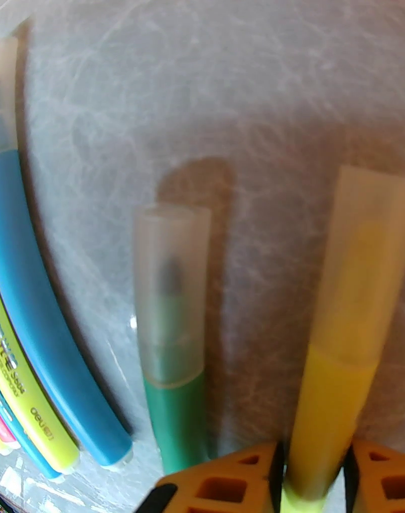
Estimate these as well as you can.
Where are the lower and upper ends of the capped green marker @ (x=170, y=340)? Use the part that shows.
(x=185, y=473) and (x=172, y=204)

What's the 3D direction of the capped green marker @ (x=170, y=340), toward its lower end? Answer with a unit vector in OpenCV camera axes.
(-0.04, 0.98, 0.19)

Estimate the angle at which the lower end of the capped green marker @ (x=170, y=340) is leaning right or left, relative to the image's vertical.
Right by 3°.

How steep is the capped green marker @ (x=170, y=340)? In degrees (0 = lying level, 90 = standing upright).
7°.

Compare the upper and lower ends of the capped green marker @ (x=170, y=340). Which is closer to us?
The upper end.

